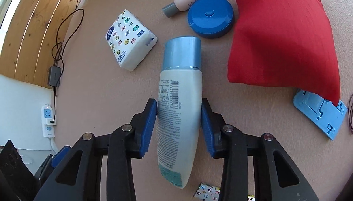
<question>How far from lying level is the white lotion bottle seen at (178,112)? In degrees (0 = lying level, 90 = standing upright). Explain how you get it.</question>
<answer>Ends: lower (171,187); upper (185,35)
Axis, upper to lower (right, down, forward): [-0.08, 0.99, 0.08]
Up: [-0.43, -0.01, -0.90]
Result: 2°</answer>
